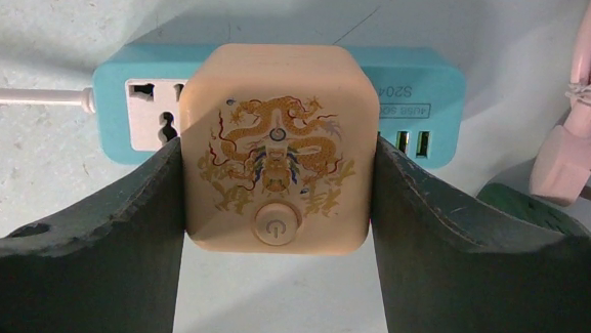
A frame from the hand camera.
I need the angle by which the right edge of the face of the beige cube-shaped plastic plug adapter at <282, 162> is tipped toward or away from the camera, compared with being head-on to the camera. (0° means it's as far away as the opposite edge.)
Away from the camera by 1 deg
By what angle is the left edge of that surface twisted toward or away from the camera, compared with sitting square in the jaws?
Toward the camera by 1 deg
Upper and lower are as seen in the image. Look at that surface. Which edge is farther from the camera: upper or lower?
The lower edge
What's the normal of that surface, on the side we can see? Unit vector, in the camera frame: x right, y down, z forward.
[0.04, 0.40, -0.92]
